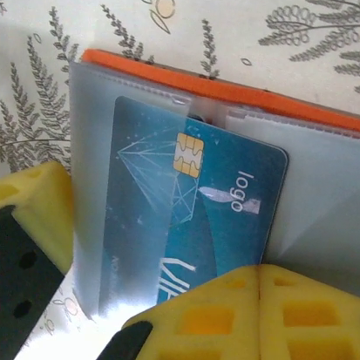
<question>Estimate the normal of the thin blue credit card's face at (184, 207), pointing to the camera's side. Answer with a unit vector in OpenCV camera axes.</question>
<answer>[-0.63, 0.23, -0.74]</answer>
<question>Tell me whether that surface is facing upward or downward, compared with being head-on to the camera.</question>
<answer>Down.</answer>
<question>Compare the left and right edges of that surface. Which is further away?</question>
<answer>Left.</answer>
